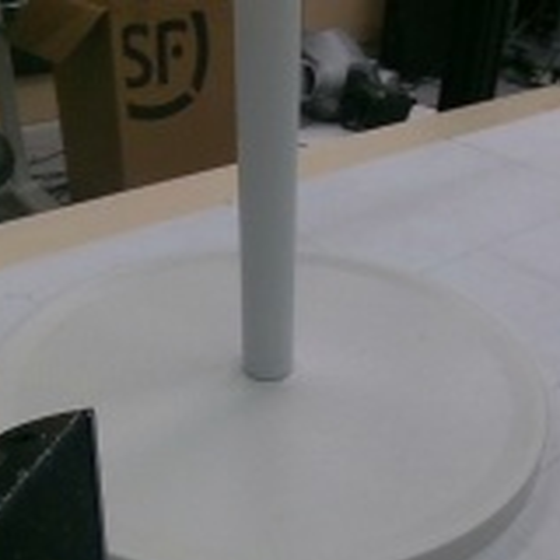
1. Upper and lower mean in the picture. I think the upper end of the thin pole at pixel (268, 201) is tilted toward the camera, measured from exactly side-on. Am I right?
Yes.
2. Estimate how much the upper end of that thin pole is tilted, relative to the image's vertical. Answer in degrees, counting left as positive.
0
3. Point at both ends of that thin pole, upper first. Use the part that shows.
(268, 1) and (269, 379)
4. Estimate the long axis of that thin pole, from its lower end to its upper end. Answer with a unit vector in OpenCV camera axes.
x=0.01, y=-0.90, z=-0.44
